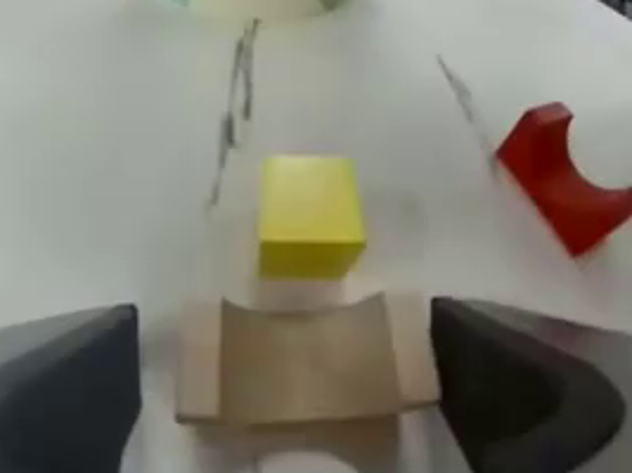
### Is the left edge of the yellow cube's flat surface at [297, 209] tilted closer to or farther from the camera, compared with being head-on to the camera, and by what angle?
Closer by 4°.

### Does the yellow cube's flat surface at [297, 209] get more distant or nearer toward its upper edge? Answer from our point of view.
More distant.

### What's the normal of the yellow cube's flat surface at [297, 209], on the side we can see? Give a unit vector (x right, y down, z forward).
x=0.11, y=-0.39, z=-0.91

